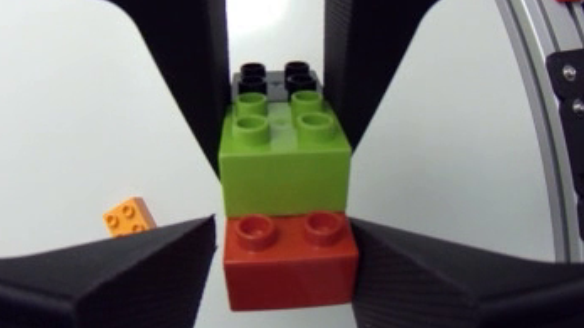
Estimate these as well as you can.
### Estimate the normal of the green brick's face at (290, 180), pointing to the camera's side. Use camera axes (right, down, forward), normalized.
x=0.10, y=0.48, z=-0.87

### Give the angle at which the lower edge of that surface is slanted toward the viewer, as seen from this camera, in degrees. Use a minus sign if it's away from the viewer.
-32

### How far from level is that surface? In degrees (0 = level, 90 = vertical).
34 degrees

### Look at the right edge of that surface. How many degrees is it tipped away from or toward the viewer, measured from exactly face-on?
Away from the viewer by 7 degrees

